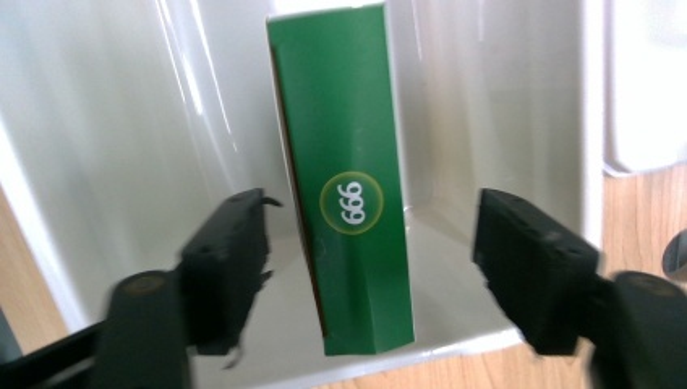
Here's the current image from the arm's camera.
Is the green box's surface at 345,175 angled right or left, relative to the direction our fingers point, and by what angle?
Right by 2°
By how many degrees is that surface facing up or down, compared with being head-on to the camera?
Down by 18°
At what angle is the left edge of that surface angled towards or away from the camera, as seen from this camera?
Towards the camera by 3°
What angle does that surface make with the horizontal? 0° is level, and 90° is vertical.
5°
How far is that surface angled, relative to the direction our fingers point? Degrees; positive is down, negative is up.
3
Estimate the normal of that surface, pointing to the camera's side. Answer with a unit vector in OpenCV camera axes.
[0.04, 0.35, -0.94]
